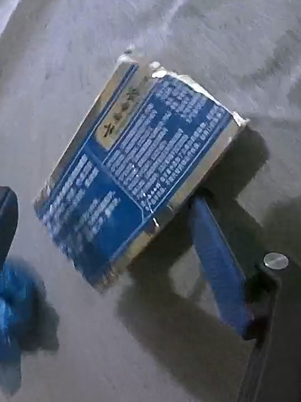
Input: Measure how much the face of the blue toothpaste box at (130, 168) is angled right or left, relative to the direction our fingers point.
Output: Left by 38 deg
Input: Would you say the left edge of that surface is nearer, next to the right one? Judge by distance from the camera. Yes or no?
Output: No
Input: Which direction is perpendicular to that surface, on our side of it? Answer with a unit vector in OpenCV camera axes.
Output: (-0.45, 0.12, -0.88)
